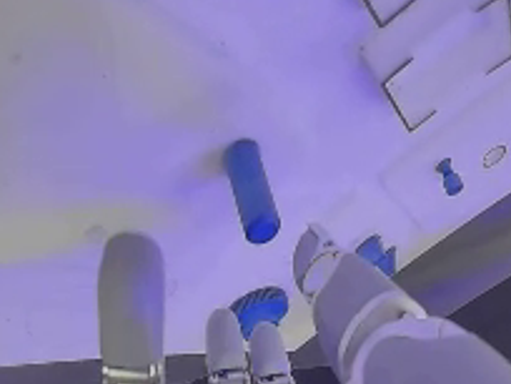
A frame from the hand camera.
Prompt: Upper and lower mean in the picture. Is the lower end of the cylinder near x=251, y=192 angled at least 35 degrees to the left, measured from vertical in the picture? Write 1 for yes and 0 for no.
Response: 0

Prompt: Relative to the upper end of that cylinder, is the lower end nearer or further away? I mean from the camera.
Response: Nearer

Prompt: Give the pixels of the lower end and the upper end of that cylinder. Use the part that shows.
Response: x=267, y=242 and x=236, y=141

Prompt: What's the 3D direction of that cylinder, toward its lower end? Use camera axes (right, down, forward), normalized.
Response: x=0.29, y=0.73, z=-0.62

